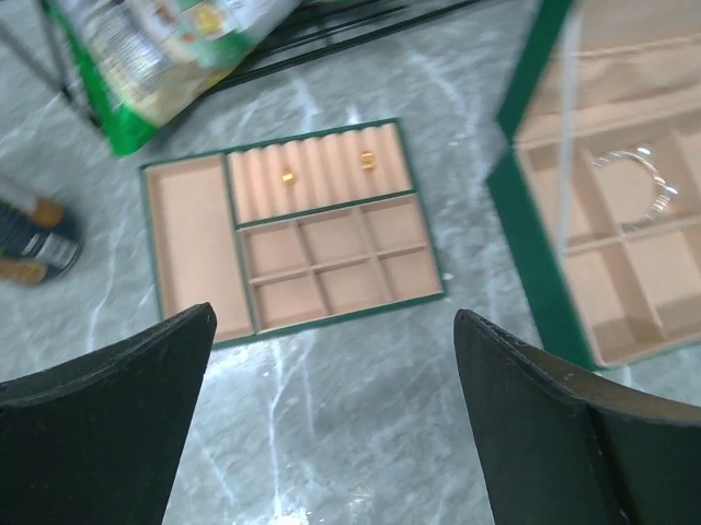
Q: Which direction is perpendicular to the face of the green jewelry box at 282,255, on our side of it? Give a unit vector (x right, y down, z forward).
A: [0.02, -0.22, -0.98]
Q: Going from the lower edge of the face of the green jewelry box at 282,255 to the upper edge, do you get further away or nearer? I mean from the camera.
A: Further away.
